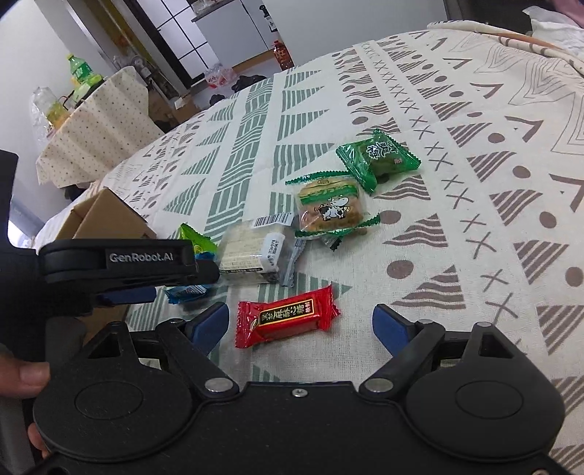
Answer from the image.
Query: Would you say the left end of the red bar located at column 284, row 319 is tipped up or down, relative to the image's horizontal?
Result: down
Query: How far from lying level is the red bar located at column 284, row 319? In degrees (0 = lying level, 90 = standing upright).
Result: 4 deg
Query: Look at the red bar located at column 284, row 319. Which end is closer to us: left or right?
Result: right
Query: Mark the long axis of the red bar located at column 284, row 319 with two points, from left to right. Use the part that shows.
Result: column 231, row 331 and column 337, row 305
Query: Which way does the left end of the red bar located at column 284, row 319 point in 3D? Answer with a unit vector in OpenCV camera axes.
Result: [-0.93, 0.31, 0.22]
